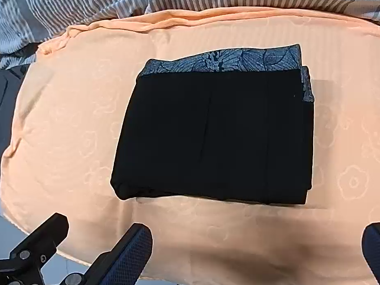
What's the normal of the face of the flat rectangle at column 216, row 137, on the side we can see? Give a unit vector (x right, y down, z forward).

(-0.40, -0.21, -0.89)

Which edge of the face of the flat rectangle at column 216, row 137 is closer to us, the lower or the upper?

the lower edge

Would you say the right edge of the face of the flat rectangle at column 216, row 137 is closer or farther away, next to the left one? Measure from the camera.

closer

